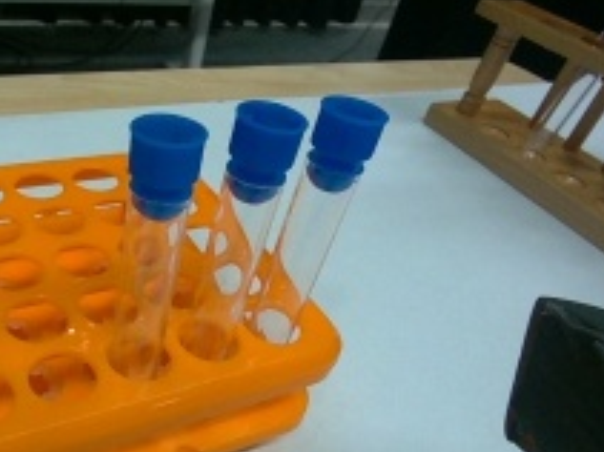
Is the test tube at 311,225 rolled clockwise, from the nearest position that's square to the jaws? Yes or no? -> yes
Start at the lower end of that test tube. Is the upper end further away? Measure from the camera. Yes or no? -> no
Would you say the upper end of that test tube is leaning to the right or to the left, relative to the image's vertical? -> right
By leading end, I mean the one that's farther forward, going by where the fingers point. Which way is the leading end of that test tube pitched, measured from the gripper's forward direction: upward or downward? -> down
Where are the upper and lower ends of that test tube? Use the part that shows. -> 362,101 and 264,339
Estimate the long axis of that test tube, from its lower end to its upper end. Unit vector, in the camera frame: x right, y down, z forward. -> x=0.30, y=-0.80, z=-0.52
